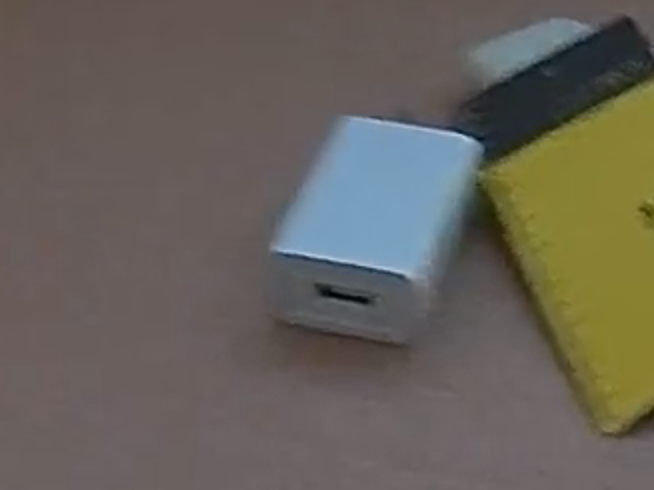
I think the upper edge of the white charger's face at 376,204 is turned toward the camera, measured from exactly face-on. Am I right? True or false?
False.
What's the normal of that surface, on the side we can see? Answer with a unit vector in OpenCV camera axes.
x=-0.04, y=-0.69, z=-0.72
